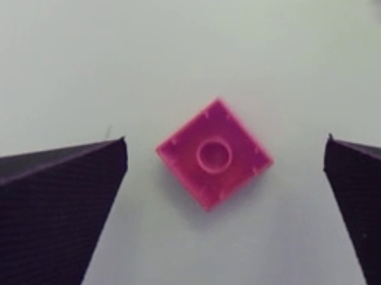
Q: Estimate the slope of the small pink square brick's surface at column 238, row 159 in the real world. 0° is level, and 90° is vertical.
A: 2 degrees
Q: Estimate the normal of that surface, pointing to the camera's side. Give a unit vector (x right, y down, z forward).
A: (-0.16, 0.08, -0.98)
